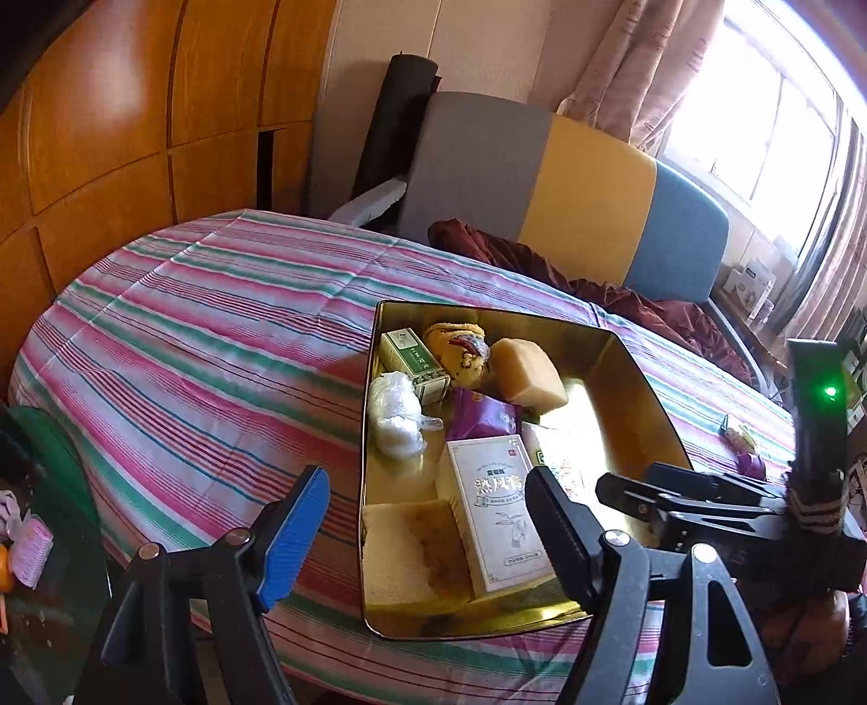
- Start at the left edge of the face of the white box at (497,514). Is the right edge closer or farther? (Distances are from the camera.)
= farther
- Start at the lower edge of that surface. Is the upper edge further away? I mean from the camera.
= yes
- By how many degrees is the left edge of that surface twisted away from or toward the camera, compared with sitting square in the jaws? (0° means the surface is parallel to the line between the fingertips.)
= 7° toward the camera
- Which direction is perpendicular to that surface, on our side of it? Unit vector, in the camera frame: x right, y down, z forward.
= [0.15, -0.76, -0.63]
